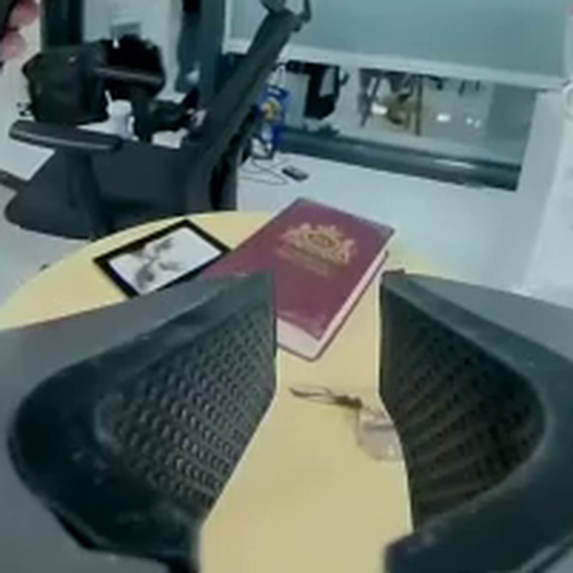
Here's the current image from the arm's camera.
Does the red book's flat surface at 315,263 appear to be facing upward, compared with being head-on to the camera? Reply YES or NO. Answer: YES
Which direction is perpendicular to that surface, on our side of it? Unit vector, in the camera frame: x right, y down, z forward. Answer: x=0.04, y=-0.73, z=-0.68
